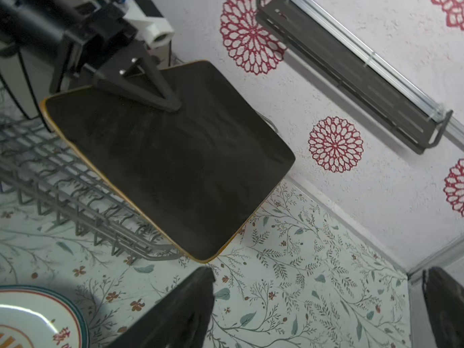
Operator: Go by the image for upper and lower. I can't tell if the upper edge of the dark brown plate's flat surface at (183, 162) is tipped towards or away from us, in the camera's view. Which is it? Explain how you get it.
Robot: Normal (right, down, forward): x=0.38, y=-0.45, z=-0.81
Result: Away from us.
